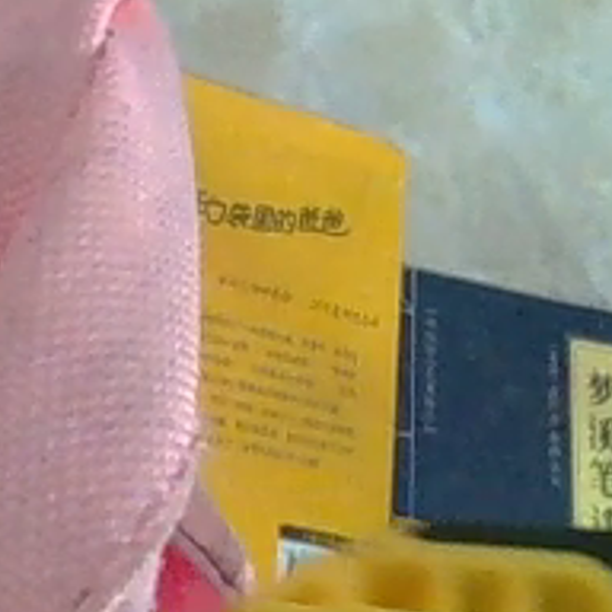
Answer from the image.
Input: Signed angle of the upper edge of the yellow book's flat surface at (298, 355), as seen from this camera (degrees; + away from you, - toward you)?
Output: 13
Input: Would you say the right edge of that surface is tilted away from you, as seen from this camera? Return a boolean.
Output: true
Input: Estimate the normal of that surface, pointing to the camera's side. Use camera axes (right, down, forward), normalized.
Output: x=0.62, y=-0.21, z=-0.75
